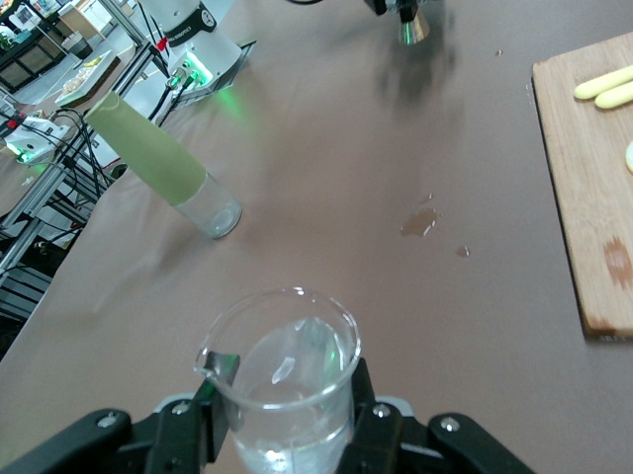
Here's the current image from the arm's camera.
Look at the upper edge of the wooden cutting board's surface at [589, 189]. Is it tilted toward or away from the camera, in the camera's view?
away from the camera

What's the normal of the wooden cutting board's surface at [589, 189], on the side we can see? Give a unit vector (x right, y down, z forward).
x=-0.49, y=-0.55, z=-0.68

